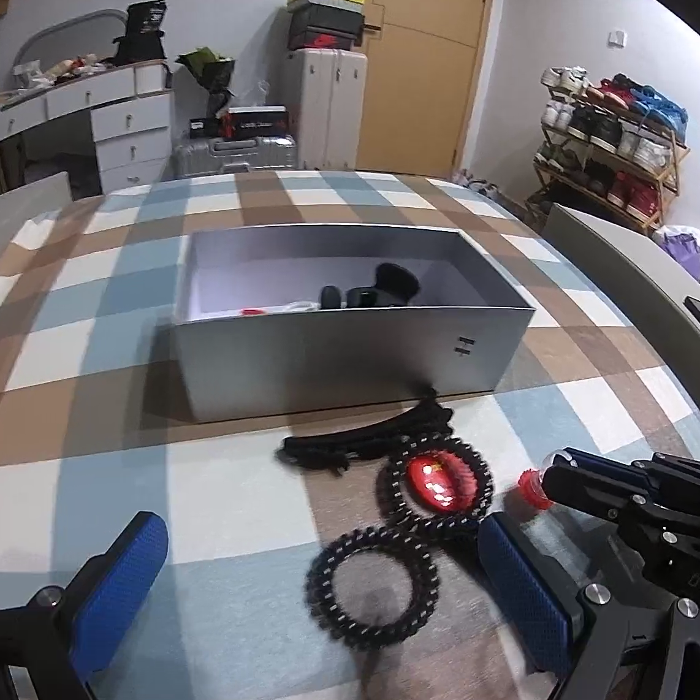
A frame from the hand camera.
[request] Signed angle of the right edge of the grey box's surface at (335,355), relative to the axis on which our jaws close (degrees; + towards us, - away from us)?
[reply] -12
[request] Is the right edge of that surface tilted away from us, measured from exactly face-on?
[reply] yes
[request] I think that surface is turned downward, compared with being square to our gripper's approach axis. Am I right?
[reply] yes
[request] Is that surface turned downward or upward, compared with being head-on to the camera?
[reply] down
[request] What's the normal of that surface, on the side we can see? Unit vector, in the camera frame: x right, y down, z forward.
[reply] [0.26, 0.65, -0.71]
